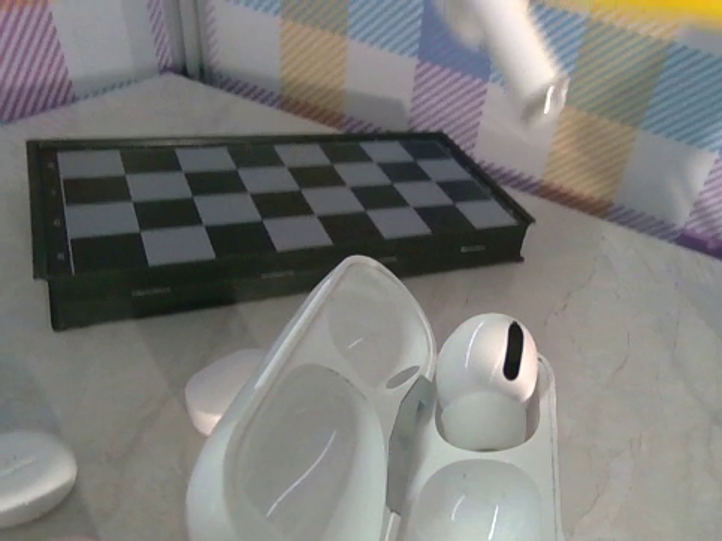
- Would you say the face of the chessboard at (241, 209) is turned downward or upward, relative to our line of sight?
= Upward.
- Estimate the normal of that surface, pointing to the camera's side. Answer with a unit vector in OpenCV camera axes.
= (0.08, -0.82, -0.57)
